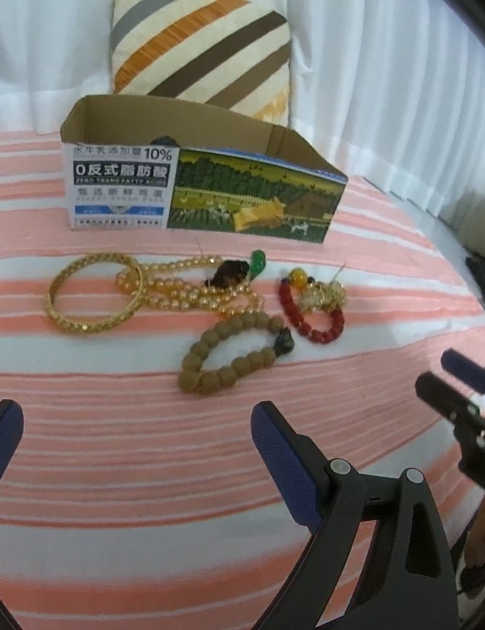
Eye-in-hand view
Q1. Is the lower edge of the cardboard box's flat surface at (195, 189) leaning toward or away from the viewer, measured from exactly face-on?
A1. away

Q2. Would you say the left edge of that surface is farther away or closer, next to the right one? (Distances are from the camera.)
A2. closer

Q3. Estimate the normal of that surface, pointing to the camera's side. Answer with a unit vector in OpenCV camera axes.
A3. [0.29, 0.76, -0.57]

